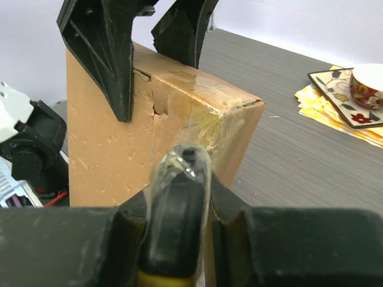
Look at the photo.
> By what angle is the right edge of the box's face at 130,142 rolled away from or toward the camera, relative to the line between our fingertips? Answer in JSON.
{"direction": "toward", "degrees": 38}
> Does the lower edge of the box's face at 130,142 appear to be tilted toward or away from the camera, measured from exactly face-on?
away
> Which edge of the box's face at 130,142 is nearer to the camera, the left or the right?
right
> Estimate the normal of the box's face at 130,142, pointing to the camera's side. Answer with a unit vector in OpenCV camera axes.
(-0.62, 0.28, -0.73)
